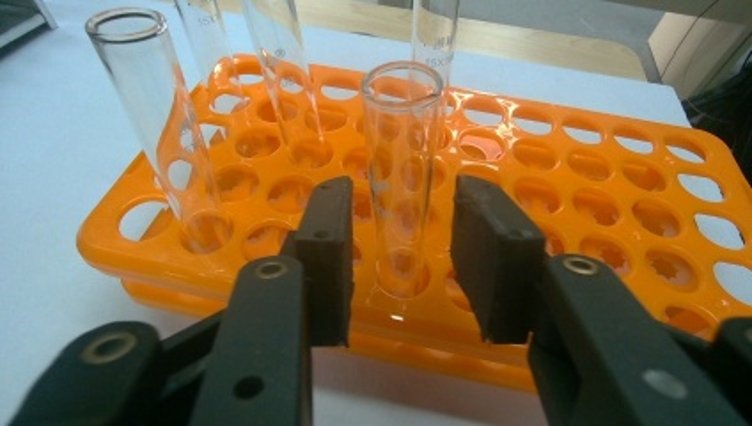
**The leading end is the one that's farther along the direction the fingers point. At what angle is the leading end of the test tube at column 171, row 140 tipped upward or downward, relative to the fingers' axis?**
downward by 61 deg

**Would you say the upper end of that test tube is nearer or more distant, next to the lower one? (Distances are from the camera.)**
nearer

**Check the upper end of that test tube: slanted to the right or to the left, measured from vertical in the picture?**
to the left

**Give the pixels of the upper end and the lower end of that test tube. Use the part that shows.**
column 122, row 8 and column 212, row 250

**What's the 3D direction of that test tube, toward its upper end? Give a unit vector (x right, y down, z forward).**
[0.08, -0.68, -0.73]

